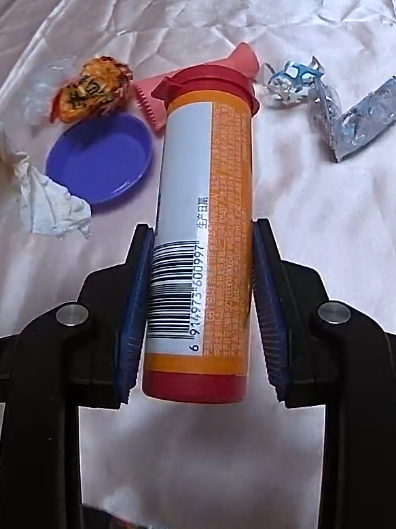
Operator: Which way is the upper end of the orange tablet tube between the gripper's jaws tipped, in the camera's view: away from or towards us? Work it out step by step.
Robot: Ends: upper (214, 42); lower (190, 403)
Axis, lower to upper (right, down, forward): [0.06, -0.97, 0.22]
Result: Away.
